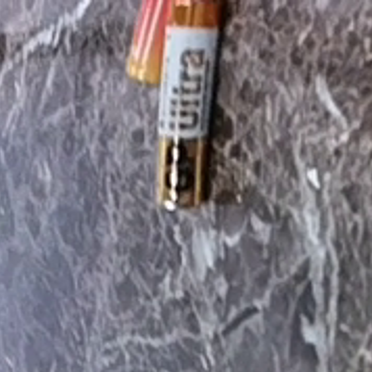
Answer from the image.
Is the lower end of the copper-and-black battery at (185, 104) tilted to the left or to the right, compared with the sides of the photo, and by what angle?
Left by 5 degrees.
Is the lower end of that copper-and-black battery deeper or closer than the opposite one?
Deeper.
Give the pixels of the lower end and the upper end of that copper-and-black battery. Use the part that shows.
(179, 207) and (195, 0)
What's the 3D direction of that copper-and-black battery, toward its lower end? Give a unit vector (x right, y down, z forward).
x=-0.03, y=0.97, z=0.26
